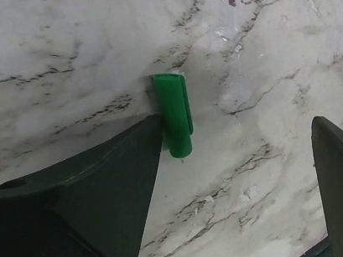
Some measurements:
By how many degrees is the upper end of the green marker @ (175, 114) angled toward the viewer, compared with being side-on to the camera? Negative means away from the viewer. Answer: 29
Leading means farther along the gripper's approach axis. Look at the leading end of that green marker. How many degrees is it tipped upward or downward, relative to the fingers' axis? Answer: Up by 64 degrees
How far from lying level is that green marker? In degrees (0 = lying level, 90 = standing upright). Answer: 2 degrees
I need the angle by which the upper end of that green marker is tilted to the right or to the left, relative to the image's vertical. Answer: Left by 10 degrees
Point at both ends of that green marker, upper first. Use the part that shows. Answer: (168, 72) and (183, 157)
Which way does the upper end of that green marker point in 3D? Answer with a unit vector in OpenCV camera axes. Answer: [-0.17, -0.84, -0.51]
